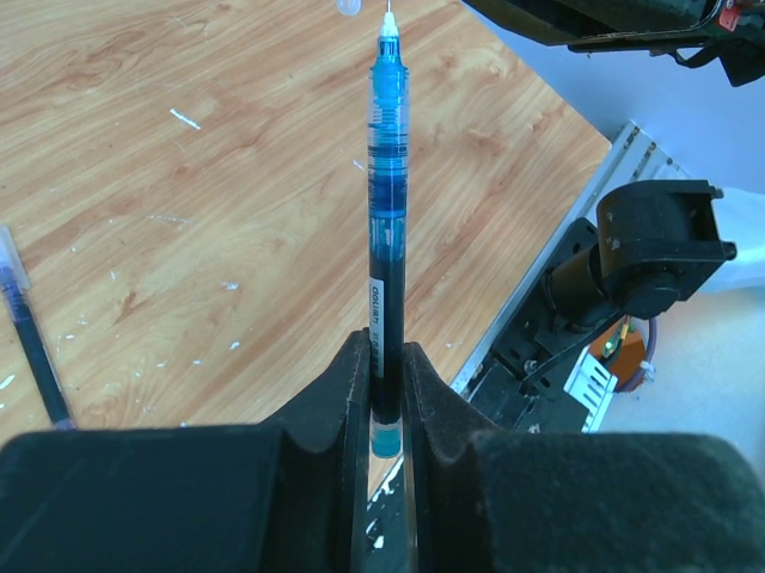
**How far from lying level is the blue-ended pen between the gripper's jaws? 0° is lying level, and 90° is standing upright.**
40°

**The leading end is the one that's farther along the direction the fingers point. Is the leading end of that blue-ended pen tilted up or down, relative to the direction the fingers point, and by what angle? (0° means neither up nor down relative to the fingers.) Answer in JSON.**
{"direction": "up", "degrees": 60}

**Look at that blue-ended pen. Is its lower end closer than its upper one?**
No

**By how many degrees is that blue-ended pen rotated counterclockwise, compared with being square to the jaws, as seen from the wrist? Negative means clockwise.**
1

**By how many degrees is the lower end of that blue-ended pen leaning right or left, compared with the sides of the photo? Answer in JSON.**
{"direction": "none", "degrees": 0}

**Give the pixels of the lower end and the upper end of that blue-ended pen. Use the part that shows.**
<385, 456> and <388, 5>

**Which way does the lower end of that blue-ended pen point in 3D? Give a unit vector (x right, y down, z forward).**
(0.00, 0.94, 0.34)

